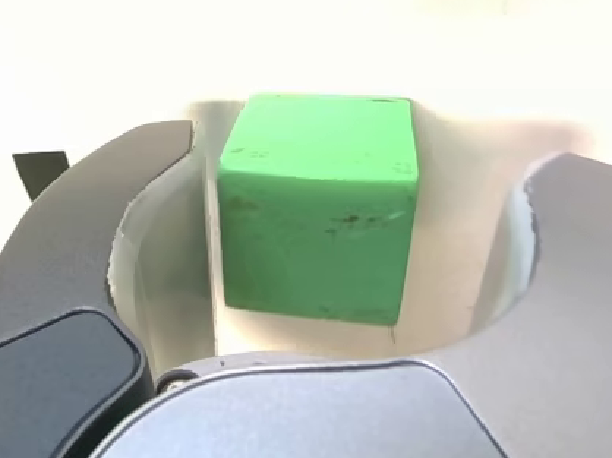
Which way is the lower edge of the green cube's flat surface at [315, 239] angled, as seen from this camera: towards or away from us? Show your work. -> Normal (right, down, forward): x=-0.07, y=0.54, z=-0.84
Result: Away from us
